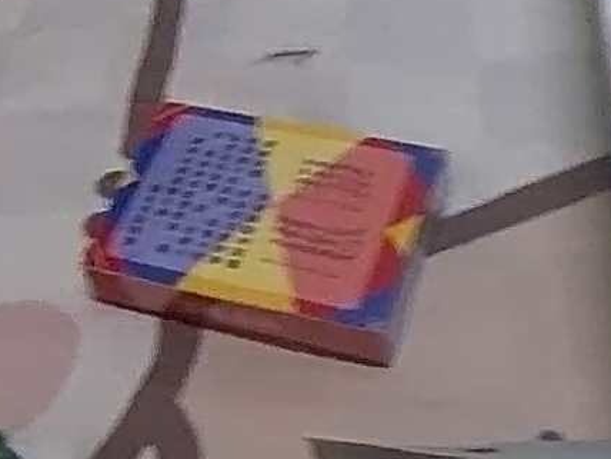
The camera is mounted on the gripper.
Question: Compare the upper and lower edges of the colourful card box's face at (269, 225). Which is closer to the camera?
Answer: The lower edge.

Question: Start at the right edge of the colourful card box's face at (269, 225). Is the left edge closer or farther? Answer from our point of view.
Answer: Farther.

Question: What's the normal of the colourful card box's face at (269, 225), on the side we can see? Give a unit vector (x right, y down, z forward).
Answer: x=-0.17, y=-0.57, z=-0.81

